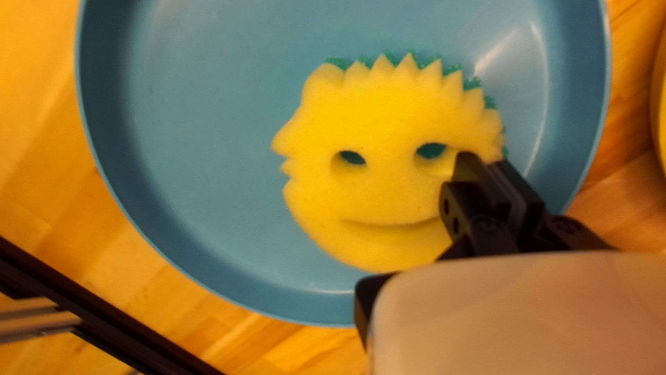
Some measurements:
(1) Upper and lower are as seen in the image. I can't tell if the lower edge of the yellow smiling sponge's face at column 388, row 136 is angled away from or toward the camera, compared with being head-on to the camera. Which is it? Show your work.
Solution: Normal (right, down, forward): x=-0.11, y=0.49, z=-0.87
Result: Away.
